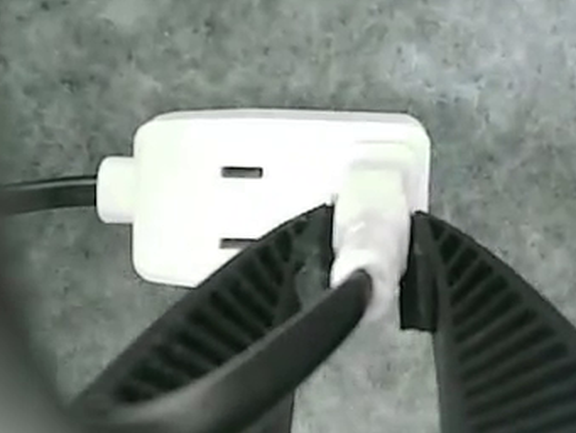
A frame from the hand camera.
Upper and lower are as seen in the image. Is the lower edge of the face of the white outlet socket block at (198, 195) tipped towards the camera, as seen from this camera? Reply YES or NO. NO
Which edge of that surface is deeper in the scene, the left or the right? the left edge
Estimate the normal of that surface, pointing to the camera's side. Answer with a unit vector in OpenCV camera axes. x=-0.14, y=0.19, z=-0.97
